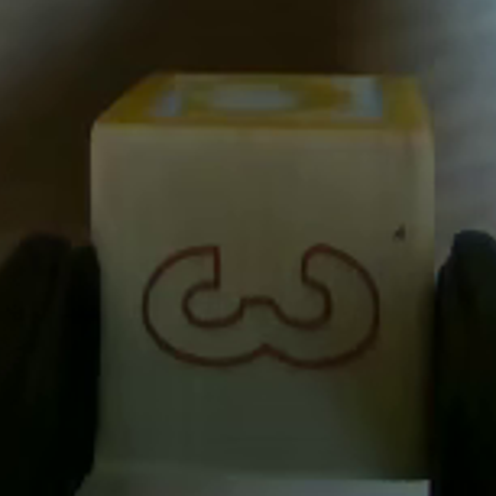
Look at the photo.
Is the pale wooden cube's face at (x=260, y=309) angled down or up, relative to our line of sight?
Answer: Down
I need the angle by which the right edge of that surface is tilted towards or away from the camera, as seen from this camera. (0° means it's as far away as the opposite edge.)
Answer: Towards by 5 degrees
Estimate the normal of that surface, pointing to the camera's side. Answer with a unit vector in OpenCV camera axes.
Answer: (-0.10, 0.25, -0.96)
